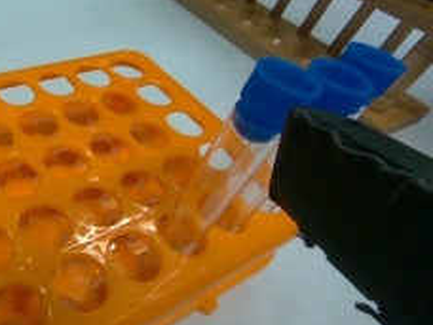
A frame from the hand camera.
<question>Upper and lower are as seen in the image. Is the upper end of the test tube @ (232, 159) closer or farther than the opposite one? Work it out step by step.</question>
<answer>Ends: upper (293, 65); lower (174, 248)
Axis, lower to upper (right, down, forward): x=0.37, y=-0.64, z=-0.67
Result: Closer</answer>
